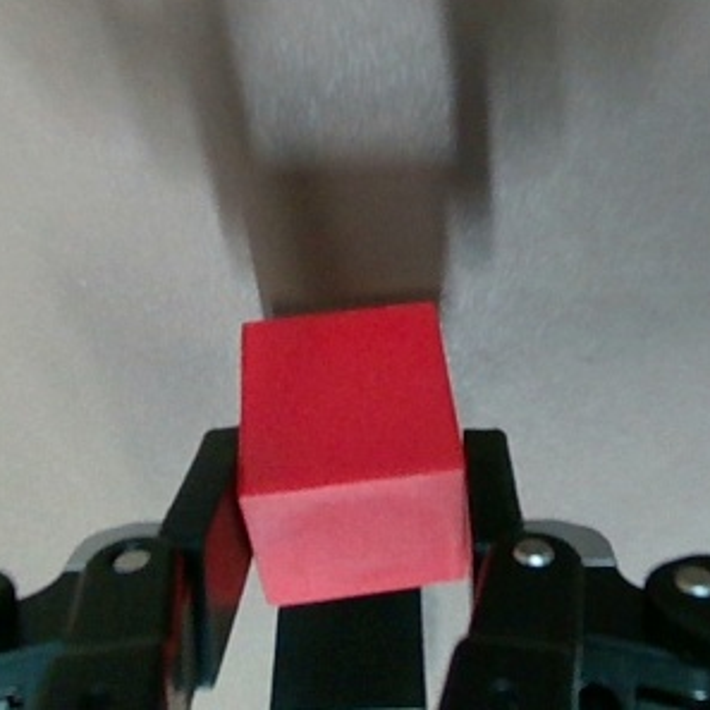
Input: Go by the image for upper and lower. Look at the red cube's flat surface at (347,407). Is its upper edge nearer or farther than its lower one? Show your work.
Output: Normal (right, down, forward): (-0.06, -0.65, -0.76)
Result: farther
